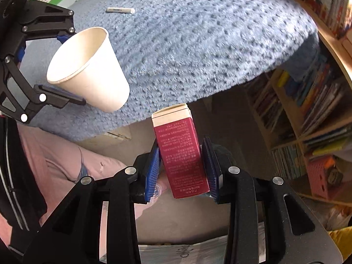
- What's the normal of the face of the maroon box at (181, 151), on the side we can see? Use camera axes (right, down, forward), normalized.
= (-0.14, -0.05, -0.99)
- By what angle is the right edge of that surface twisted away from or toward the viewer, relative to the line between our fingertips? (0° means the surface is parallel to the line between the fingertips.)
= 6 degrees toward the viewer
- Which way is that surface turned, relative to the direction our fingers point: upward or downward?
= upward
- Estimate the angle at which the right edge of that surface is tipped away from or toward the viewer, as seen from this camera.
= 6 degrees toward the viewer
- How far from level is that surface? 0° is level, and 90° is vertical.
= 8 degrees
